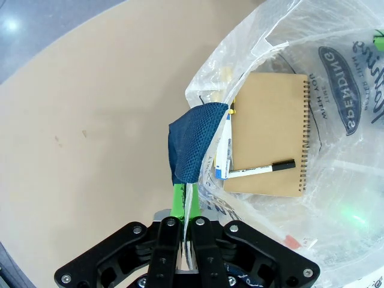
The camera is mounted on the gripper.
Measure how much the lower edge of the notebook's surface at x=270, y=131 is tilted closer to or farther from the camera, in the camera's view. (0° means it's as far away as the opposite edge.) 0 degrees.
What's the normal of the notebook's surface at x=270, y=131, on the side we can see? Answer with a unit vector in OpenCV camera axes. [-0.09, 0.06, -0.99]
